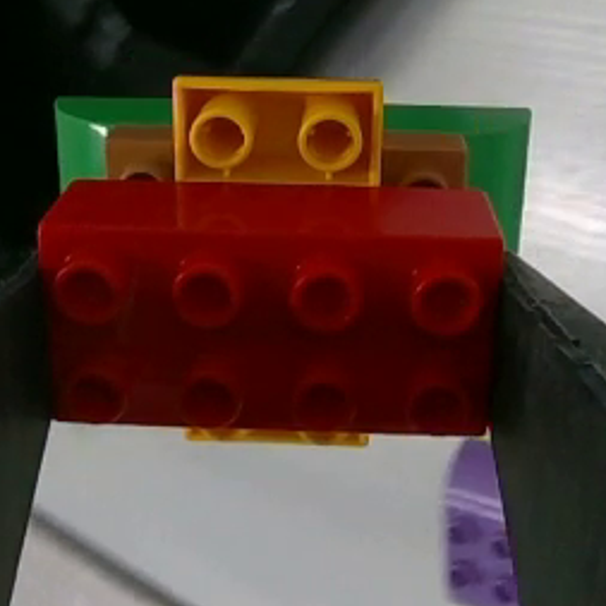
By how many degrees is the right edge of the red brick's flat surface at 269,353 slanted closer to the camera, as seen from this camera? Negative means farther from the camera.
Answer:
4
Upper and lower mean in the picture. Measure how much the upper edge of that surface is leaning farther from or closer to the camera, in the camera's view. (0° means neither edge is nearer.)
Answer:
closer to the camera by 24°
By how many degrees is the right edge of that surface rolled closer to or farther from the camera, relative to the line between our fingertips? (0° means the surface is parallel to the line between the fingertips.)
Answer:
closer to the camera by 1°
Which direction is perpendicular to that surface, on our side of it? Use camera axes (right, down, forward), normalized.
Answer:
(-0.04, 0.36, -0.93)
